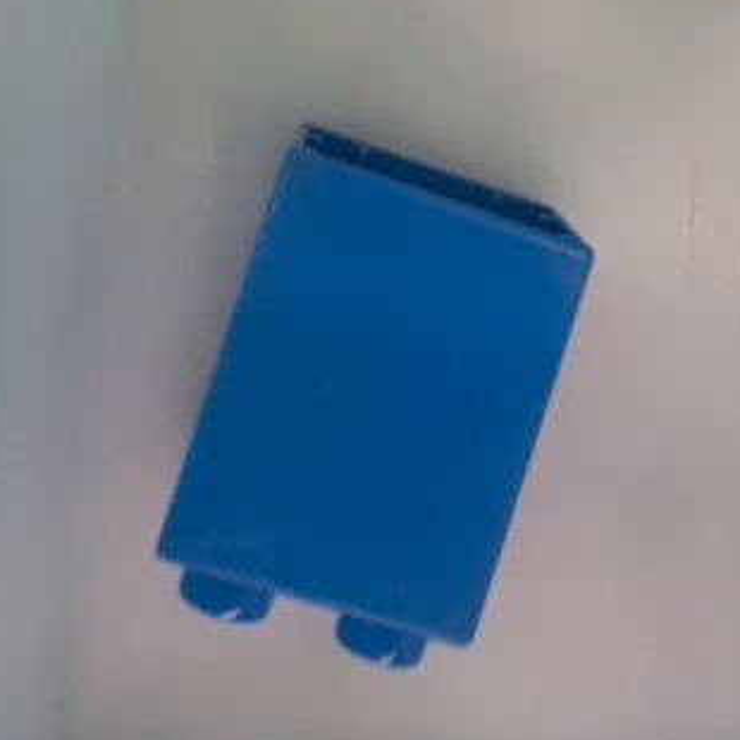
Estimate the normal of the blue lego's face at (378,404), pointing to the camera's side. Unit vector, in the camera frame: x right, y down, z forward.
x=0.02, y=0.19, z=-0.98
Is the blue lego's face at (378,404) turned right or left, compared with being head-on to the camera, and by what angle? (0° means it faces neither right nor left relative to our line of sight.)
right by 2°
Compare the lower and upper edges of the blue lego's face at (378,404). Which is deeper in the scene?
lower
